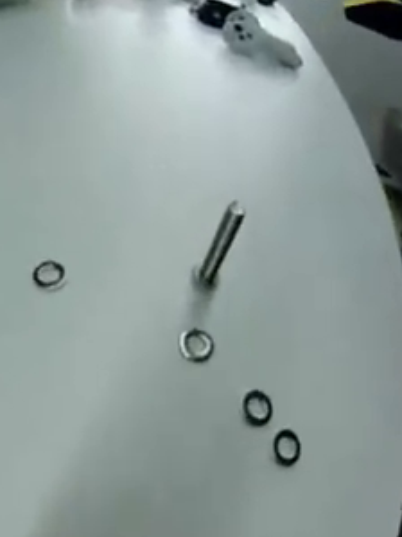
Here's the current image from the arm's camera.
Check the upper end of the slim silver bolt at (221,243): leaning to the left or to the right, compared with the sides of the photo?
to the right
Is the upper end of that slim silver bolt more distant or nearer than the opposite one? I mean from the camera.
nearer
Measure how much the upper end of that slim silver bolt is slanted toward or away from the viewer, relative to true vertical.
toward the viewer by 1 degree
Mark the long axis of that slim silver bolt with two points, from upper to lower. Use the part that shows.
(239,202) and (202,284)
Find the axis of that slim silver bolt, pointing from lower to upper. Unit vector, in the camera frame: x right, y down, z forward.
(0.28, -0.59, -0.76)
